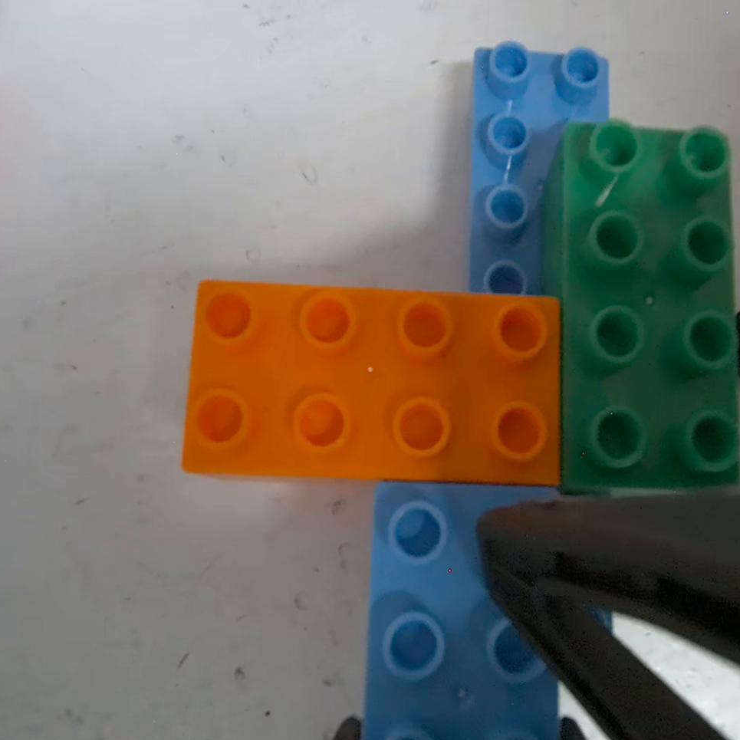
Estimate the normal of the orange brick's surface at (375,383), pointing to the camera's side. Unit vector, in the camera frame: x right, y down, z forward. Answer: x=-0.10, y=-0.27, z=-0.96
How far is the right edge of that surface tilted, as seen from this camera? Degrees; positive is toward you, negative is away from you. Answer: 6
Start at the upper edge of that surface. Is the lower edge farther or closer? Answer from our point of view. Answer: closer
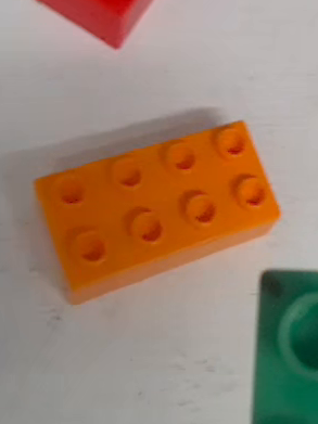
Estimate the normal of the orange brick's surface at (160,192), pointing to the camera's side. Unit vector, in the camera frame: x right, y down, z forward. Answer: x=0.14, y=-0.32, z=-0.94
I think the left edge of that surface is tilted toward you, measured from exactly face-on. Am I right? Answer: yes
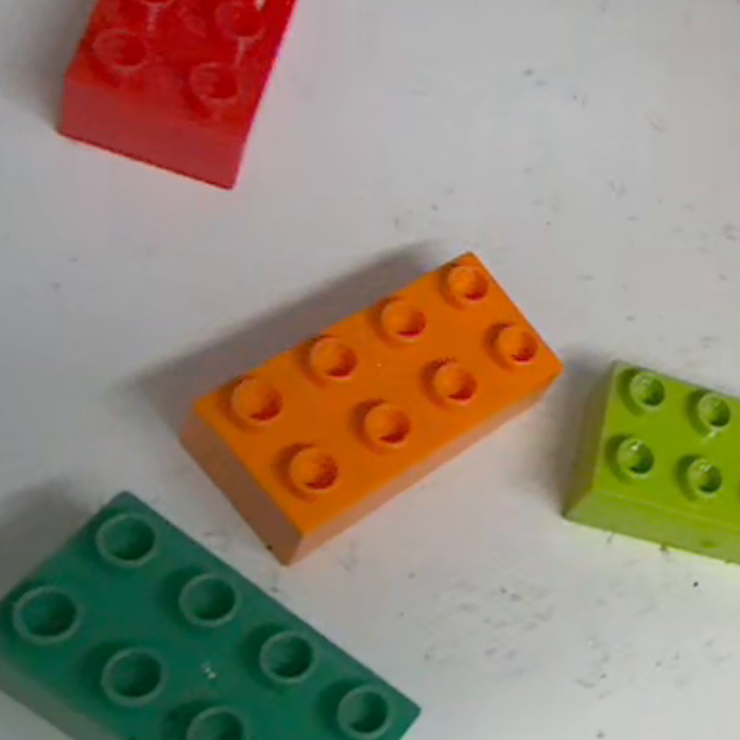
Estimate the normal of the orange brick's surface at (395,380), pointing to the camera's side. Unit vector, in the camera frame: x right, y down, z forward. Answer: x=0.19, y=-0.39, z=-0.90
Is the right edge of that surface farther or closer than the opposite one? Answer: farther
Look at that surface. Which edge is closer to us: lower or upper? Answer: lower
